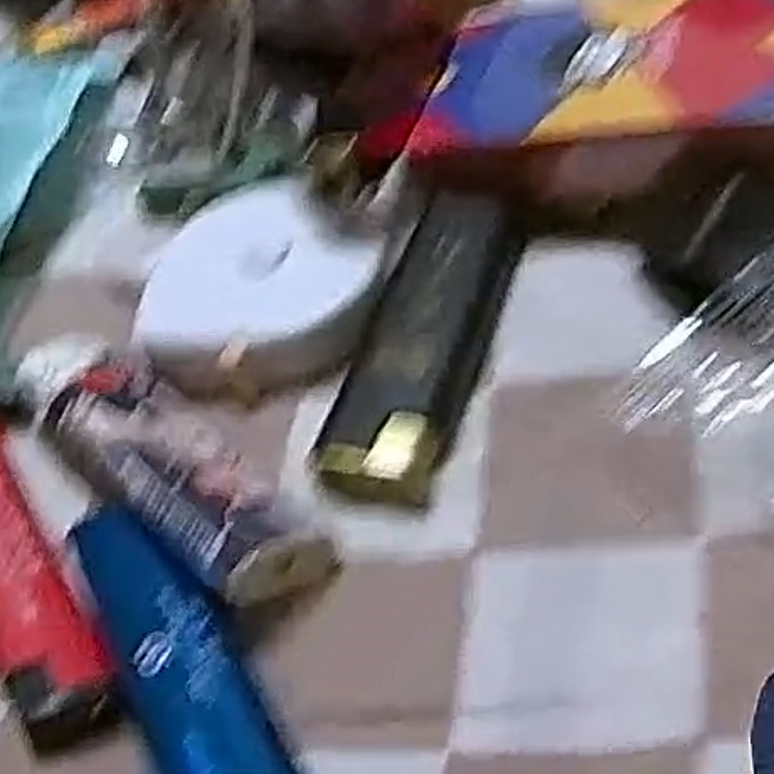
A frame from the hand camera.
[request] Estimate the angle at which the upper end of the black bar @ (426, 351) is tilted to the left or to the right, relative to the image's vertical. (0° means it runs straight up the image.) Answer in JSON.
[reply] {"direction": "right", "degrees": 21}
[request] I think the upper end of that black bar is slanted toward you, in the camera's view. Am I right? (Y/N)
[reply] N
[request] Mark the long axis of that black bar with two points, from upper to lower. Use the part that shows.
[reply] (488, 190) and (363, 510)
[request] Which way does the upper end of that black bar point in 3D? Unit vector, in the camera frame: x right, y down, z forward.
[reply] [0.31, -0.76, 0.58]
